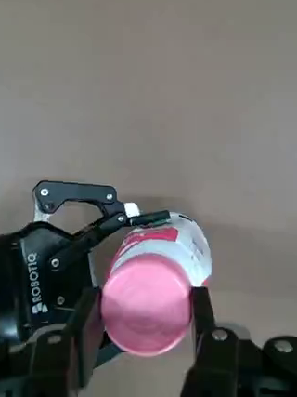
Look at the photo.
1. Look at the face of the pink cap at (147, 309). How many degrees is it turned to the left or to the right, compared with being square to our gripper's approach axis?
1 degree to the left
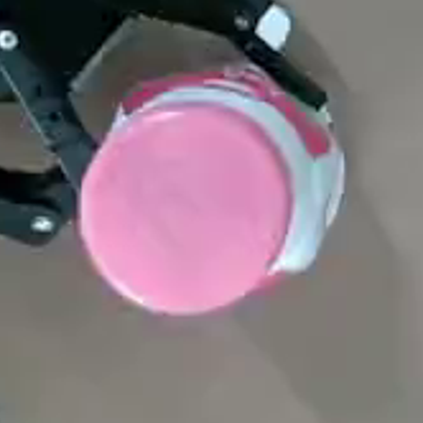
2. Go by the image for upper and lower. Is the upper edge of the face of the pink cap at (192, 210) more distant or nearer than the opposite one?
nearer
